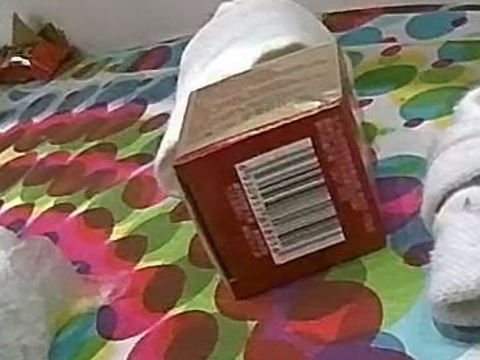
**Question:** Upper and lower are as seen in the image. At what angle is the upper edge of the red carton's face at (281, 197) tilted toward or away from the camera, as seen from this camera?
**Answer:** 29 degrees toward

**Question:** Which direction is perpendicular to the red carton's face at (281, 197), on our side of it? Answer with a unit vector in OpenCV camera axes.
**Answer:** x=-0.03, y=0.46, z=-0.89

